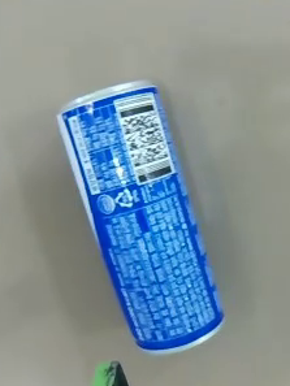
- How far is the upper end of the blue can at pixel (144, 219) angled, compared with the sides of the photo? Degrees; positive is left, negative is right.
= 17
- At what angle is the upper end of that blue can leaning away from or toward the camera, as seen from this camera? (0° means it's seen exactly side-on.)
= 11° toward
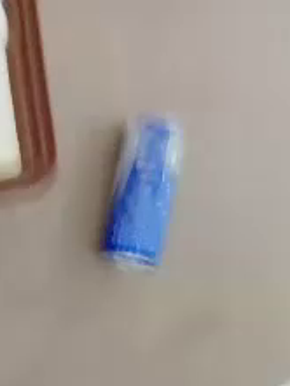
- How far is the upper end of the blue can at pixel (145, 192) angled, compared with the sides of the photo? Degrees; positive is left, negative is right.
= -10
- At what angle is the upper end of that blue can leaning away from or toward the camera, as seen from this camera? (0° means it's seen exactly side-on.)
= 14° away
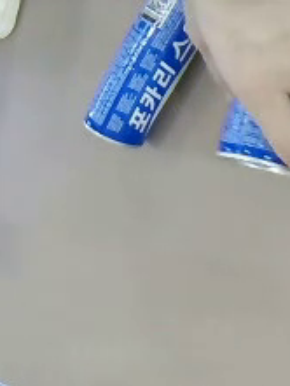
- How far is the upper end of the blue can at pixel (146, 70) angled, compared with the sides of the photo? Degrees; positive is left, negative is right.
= -28
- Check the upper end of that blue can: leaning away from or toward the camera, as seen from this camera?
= toward
